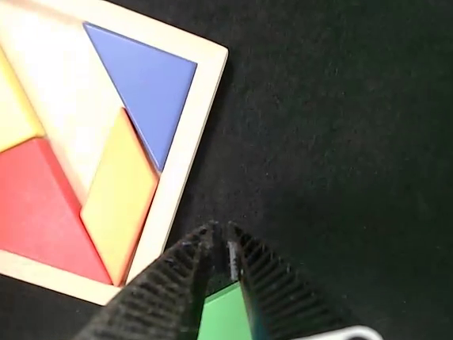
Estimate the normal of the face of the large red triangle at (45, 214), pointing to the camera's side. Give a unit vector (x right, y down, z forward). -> [-0.04, 0.02, -1.00]
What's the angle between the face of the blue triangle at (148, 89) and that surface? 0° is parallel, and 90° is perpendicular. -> 1 degree
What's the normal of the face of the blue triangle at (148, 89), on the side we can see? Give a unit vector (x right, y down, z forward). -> [-0.03, 0.02, -1.00]
